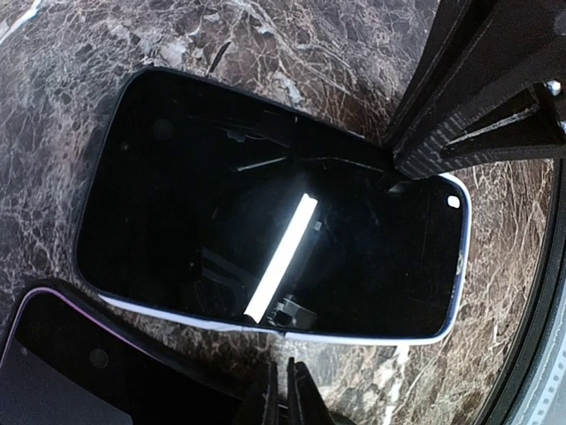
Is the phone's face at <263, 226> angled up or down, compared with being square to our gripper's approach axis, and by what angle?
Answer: 28° up
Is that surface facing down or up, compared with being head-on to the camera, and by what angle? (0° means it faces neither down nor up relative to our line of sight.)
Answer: 2° up
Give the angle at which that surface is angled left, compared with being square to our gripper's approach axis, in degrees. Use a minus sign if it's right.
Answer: -15
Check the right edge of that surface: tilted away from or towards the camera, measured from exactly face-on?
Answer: away from the camera
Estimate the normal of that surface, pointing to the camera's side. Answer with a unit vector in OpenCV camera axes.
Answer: x=0.23, y=-0.08, z=-0.97
